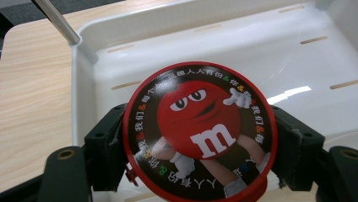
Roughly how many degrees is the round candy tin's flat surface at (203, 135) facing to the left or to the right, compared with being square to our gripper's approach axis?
0°.
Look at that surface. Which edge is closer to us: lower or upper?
Lower.
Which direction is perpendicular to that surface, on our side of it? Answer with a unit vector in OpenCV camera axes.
(0.00, -0.45, -0.89)
